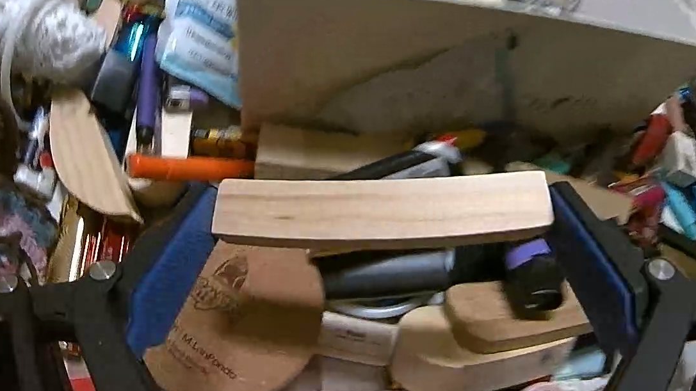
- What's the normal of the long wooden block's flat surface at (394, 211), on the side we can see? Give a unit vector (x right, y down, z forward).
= (-0.11, -0.39, -0.91)
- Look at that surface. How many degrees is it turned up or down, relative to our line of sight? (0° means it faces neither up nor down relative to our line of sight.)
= 21° up.
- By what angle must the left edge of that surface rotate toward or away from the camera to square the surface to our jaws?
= Turn it 4° toward the camera.
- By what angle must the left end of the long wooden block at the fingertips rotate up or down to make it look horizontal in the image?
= 0°.
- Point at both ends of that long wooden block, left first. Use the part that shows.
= (212, 208) and (551, 205)
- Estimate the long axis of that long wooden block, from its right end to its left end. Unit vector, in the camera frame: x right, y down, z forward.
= (-0.99, 0.00, 0.12)
